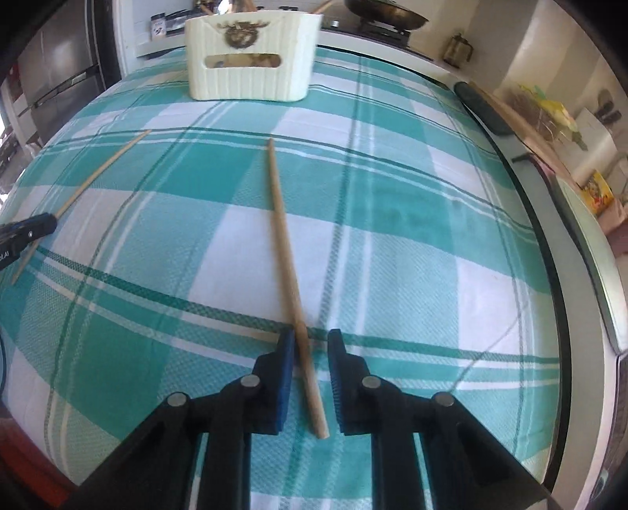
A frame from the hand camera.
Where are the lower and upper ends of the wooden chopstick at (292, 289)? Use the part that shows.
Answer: (322, 438) and (268, 138)
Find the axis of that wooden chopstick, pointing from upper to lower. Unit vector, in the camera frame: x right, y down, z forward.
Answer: (0.20, 0.86, -0.47)
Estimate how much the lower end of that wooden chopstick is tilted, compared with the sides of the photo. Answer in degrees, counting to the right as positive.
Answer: 10
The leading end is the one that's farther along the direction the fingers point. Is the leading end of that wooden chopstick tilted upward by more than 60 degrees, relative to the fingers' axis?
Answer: no
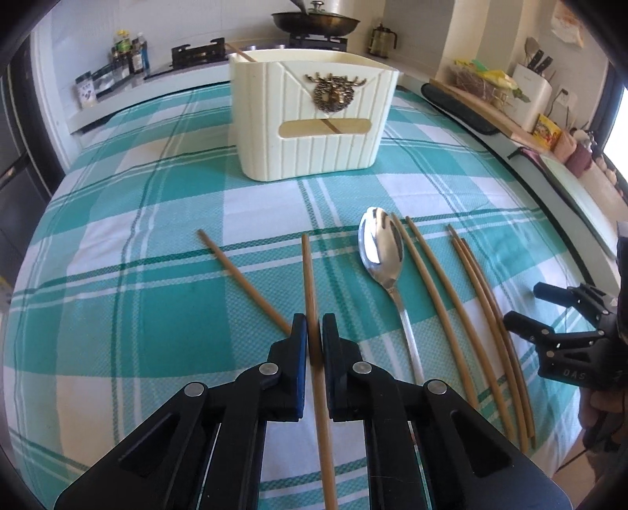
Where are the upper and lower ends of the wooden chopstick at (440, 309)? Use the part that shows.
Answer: (392, 213) and (475, 409)
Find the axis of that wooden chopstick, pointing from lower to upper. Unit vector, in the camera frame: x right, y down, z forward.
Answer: (-0.22, -0.80, 0.56)
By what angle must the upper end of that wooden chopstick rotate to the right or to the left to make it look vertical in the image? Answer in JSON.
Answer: {"turn": "right", "degrees": 23}
